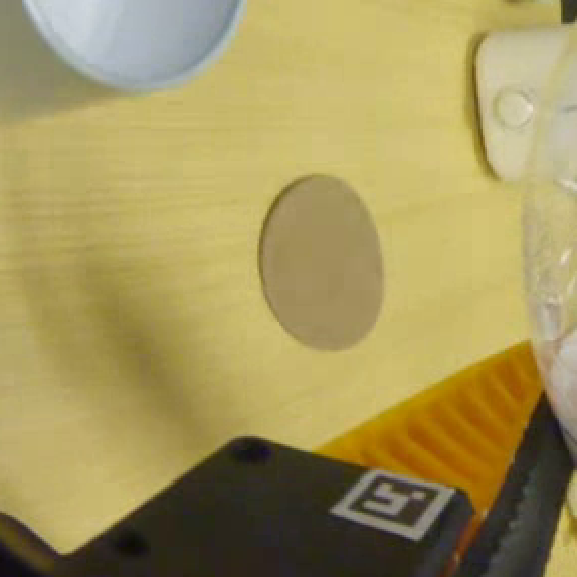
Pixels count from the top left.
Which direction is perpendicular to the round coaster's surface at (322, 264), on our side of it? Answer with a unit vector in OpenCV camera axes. (0.73, 0.01, -0.69)
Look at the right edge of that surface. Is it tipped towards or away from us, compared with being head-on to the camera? Away
